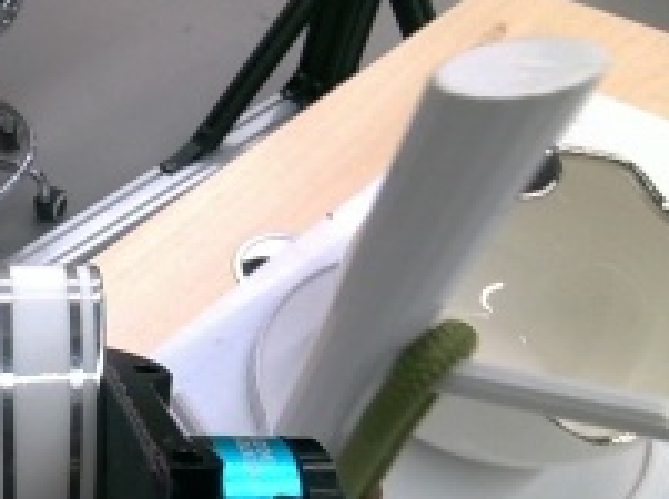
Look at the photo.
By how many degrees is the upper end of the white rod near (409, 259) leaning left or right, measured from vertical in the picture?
right by 30°

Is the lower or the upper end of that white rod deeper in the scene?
the lower end

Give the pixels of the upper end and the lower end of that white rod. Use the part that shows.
(542, 31) and (301, 443)

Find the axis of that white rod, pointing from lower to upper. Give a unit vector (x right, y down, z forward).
(0.26, -0.68, -0.68)

